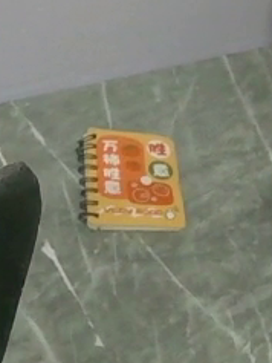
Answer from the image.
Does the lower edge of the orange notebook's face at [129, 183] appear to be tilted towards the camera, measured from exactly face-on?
yep
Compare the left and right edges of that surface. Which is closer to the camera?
left
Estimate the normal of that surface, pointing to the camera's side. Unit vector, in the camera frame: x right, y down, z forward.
x=0.21, y=-0.62, z=-0.75
